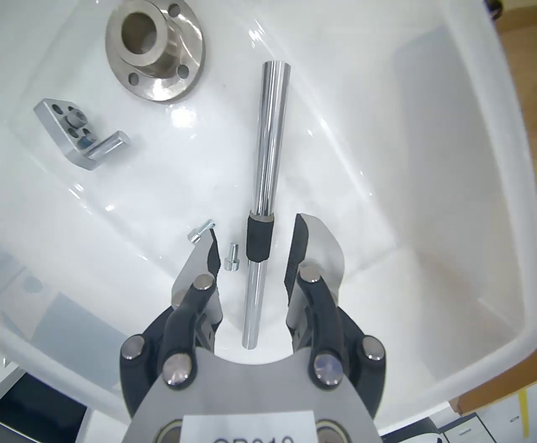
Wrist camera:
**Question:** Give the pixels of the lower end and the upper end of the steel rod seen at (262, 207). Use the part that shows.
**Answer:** (248, 349) and (277, 60)

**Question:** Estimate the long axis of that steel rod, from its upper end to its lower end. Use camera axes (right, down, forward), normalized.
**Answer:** x=-0.10, y=0.92, z=0.39

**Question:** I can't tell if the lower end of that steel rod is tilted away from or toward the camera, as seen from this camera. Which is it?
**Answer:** away

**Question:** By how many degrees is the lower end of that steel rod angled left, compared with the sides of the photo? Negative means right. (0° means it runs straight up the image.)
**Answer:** 6

